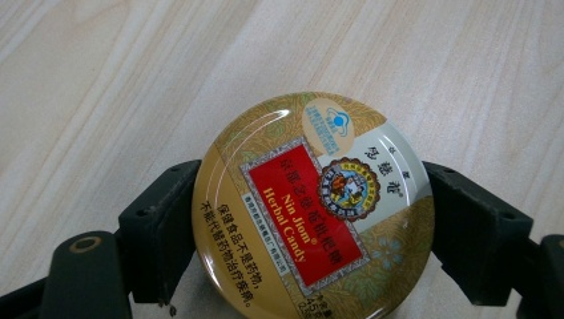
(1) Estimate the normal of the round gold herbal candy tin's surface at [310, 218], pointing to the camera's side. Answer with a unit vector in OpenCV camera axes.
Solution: [0.02, -0.18, -0.98]
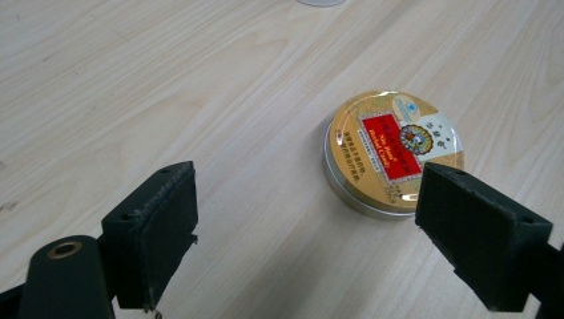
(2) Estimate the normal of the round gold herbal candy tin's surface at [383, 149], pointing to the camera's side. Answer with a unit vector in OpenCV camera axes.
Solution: [0.04, -0.45, -0.89]
